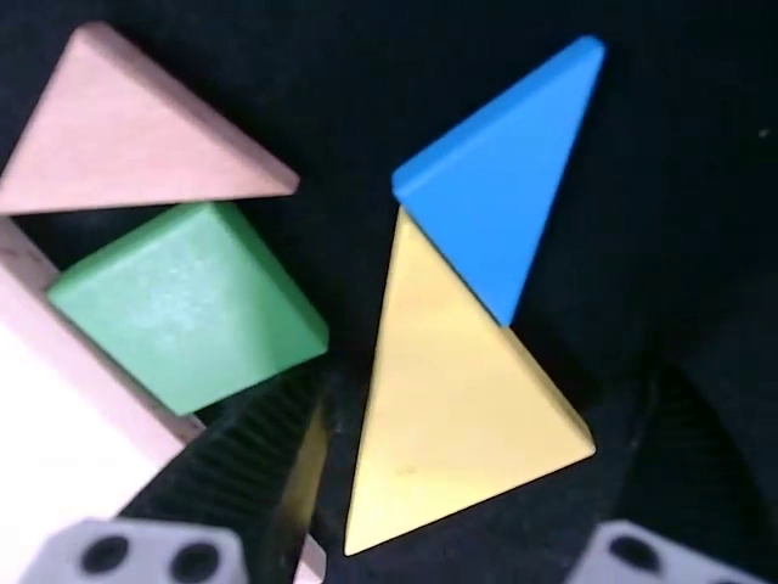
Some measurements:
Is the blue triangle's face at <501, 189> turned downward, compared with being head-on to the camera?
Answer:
Yes.
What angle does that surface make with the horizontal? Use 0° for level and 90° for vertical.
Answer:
1 degree.
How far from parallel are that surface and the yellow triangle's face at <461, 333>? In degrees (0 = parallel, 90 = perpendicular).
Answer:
2 degrees.
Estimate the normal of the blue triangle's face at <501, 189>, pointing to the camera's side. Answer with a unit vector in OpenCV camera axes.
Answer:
(0.04, 0.60, -0.80)
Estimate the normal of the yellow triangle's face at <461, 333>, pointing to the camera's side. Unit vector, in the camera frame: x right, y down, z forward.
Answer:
(0.00, 0.59, -0.81)
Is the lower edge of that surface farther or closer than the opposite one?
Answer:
Farther.
